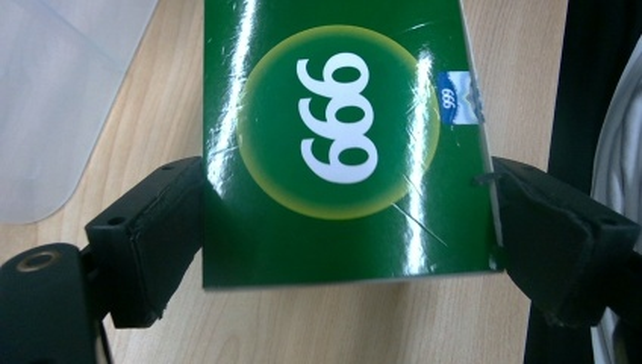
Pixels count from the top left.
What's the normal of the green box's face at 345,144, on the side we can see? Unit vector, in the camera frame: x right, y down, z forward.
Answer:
x=-0.02, y=-0.15, z=-0.99
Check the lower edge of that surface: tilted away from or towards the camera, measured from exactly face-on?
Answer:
Towards the camera.
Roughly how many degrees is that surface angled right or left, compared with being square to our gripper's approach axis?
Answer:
Left by 1 degree.
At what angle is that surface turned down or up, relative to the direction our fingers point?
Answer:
Up by 27 degrees.
